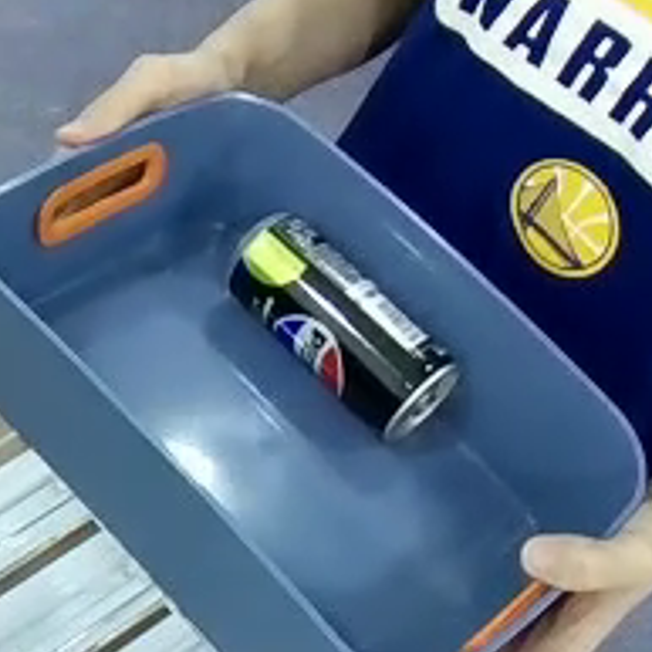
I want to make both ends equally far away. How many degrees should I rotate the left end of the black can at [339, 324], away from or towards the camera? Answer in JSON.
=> {"turn": "towards", "degrees": 18}
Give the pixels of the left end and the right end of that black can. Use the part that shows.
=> [246, 236] and [429, 415]
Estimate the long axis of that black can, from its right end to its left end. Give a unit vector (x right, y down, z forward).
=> (-0.68, -0.67, 0.32)
